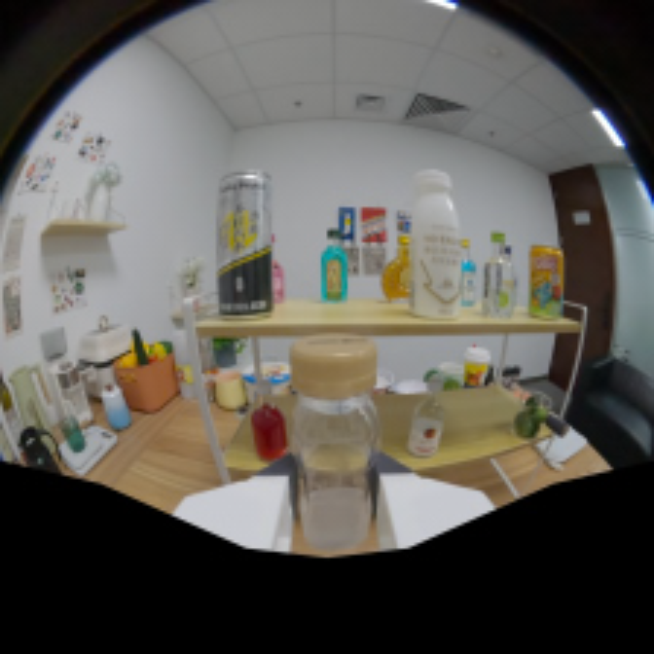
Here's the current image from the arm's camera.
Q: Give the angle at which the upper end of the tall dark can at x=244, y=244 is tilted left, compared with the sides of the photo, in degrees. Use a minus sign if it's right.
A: 1
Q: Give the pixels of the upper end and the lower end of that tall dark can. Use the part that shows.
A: x=245, y=171 and x=248, y=317
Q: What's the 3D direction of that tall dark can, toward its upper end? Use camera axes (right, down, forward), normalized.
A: x=-0.02, y=-0.98, z=-0.22
